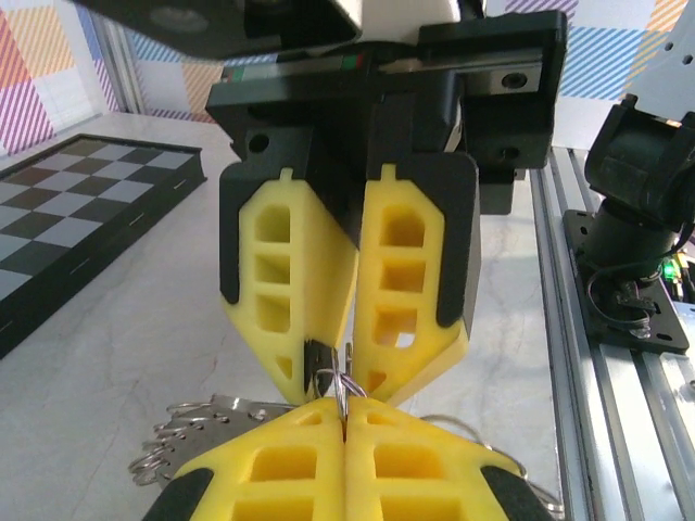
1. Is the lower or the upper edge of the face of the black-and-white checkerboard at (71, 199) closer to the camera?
Lower
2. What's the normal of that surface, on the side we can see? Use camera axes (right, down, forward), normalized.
(0.03, -0.80, -0.60)
